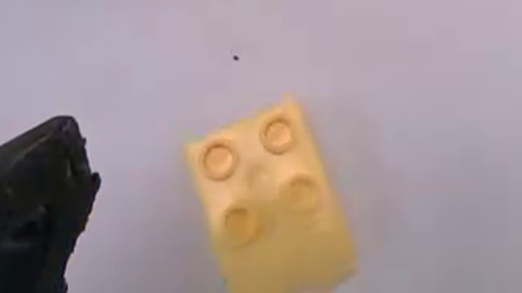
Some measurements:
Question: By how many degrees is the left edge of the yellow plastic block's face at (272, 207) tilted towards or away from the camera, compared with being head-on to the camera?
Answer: 2° towards the camera

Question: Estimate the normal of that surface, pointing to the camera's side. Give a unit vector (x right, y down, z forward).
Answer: (0.02, -0.13, -0.99)

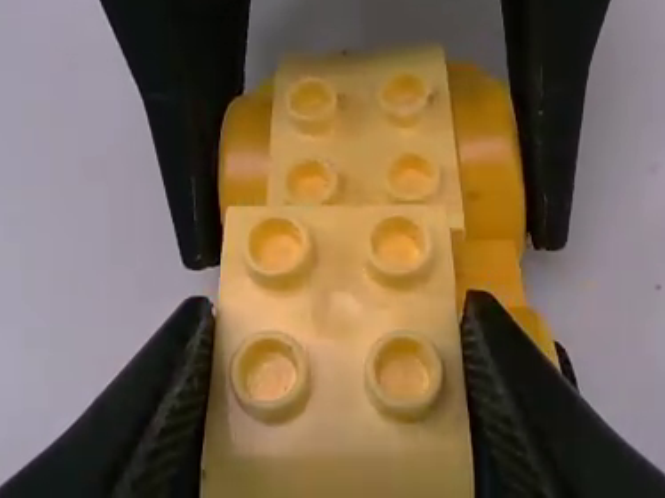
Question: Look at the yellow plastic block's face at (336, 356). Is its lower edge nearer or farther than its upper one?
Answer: nearer

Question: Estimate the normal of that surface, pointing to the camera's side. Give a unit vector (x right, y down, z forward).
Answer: (-0.08, -0.40, -0.91)

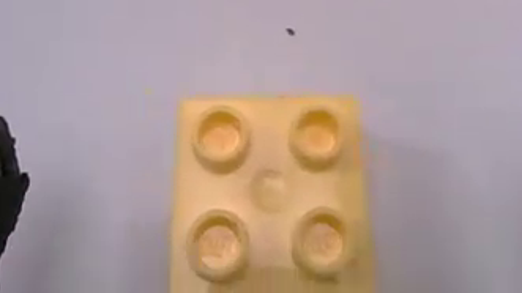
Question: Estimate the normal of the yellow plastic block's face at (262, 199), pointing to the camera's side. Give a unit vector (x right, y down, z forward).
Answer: (0.05, -0.28, -0.96)

